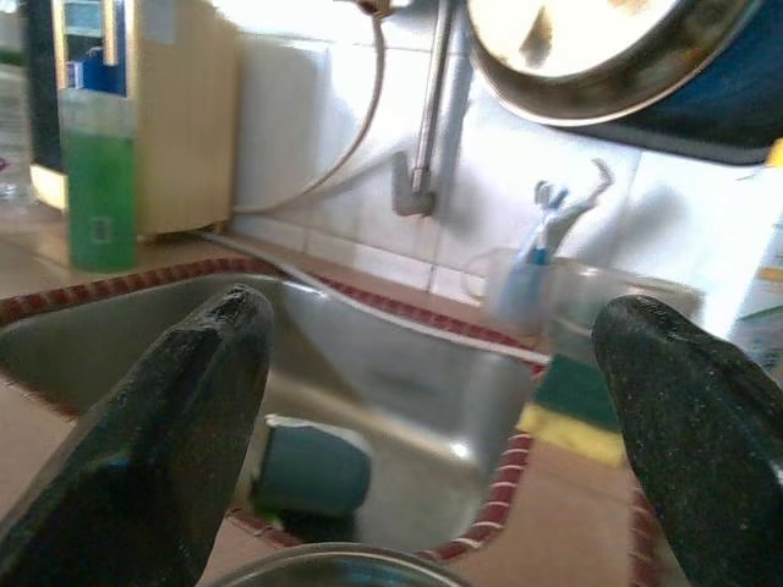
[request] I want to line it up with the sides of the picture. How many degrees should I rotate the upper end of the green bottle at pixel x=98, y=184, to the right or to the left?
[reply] Turn it 3° right.
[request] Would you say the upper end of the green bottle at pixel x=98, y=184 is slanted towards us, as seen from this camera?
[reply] Yes.
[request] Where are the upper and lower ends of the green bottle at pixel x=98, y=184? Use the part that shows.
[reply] x=94, y=91 and x=103, y=271
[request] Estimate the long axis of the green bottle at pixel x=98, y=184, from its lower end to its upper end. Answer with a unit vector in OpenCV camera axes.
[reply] (0.12, -0.94, -0.31)
